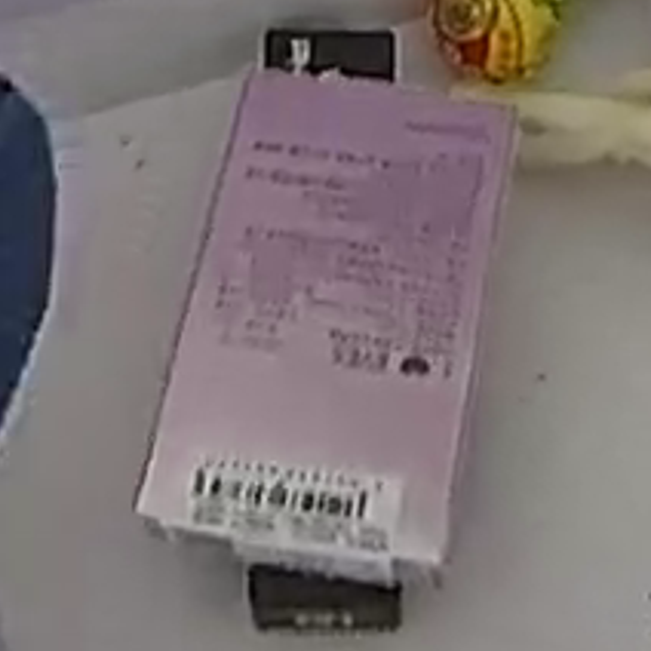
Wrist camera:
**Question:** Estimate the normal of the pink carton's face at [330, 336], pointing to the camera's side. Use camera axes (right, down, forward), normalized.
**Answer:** [-0.06, -0.43, -0.90]

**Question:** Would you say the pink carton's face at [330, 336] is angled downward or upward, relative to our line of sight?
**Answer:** up

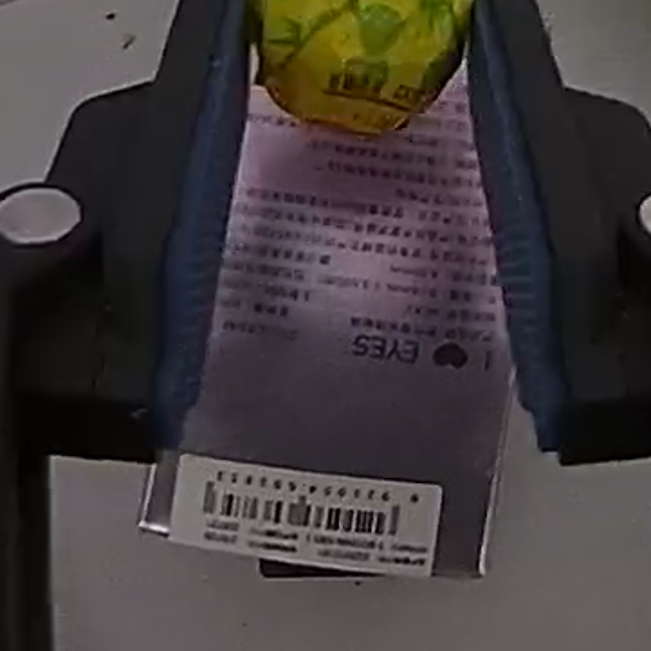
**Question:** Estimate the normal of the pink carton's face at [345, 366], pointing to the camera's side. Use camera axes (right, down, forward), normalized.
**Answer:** [0.00, -0.03, -1.00]

